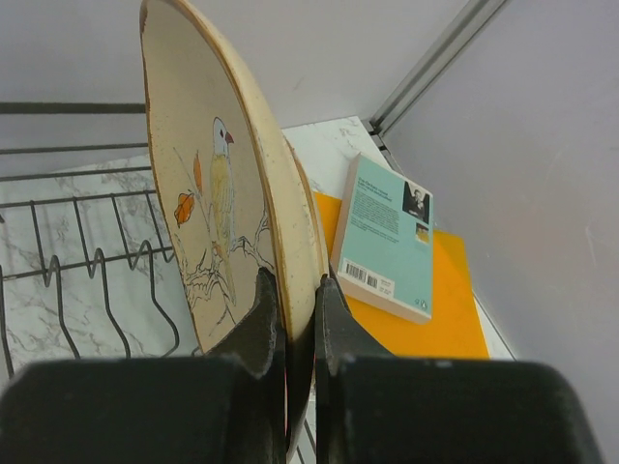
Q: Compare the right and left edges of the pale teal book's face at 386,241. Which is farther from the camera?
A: the right edge
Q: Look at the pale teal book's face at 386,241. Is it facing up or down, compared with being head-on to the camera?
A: up
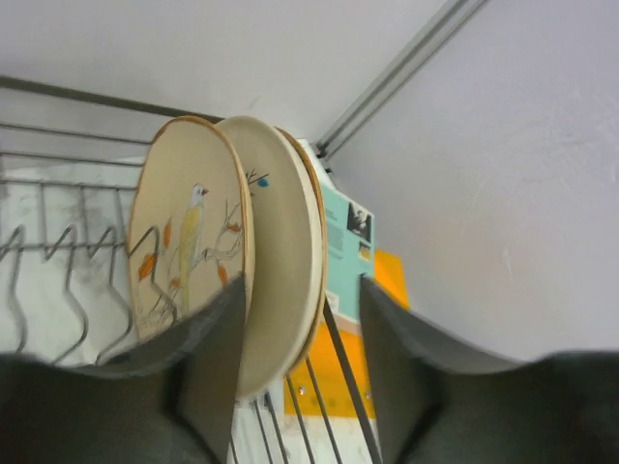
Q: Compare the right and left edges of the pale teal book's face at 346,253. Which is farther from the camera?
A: the right edge
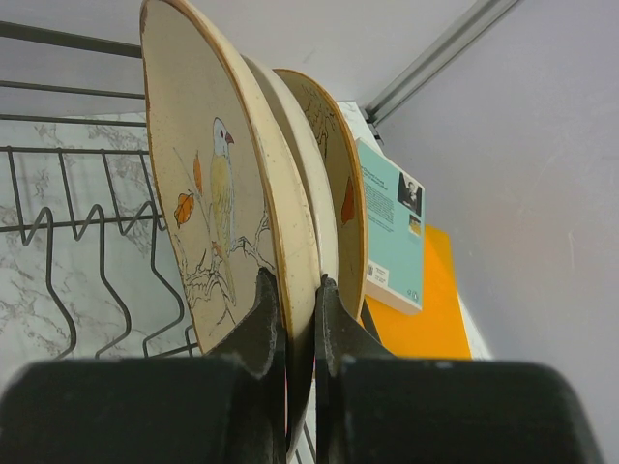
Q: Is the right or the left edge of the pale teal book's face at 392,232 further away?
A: the right edge
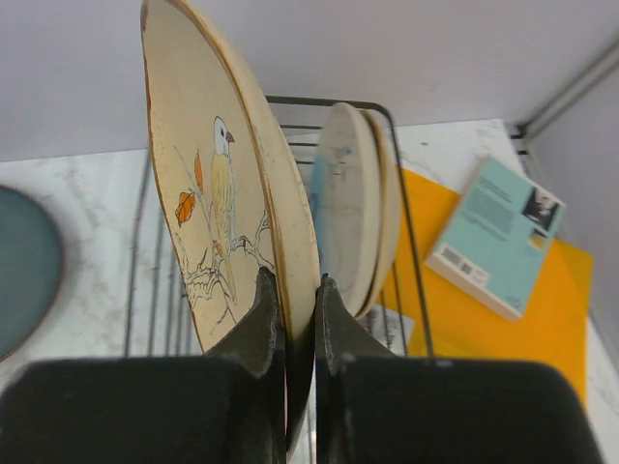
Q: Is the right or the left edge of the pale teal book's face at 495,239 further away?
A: the right edge
